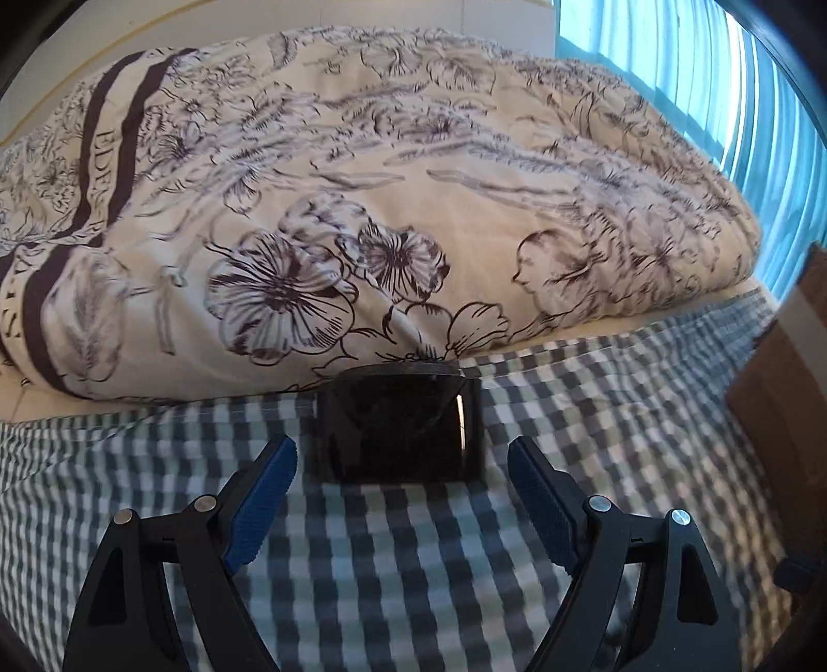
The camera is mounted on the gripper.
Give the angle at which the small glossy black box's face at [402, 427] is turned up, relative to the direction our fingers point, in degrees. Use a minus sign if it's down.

19

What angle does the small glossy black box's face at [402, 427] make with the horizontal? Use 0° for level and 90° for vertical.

36°

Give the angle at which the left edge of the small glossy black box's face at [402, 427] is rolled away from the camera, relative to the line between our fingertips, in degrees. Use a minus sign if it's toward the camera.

4

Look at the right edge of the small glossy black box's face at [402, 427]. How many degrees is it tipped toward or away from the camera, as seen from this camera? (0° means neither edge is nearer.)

toward by 3°

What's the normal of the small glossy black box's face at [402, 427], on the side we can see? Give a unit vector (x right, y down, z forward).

[-0.02, -0.12, -0.99]

